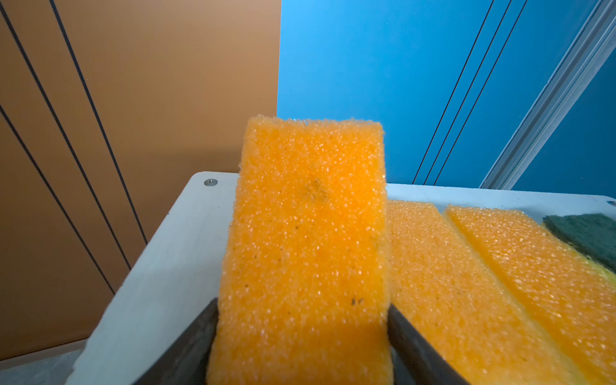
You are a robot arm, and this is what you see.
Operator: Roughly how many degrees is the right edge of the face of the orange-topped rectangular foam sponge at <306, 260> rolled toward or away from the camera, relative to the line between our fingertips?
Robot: 2° away
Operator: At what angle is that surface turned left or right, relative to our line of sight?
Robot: 4° right
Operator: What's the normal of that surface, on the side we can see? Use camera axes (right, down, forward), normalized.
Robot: [0.08, -0.29, -0.95]
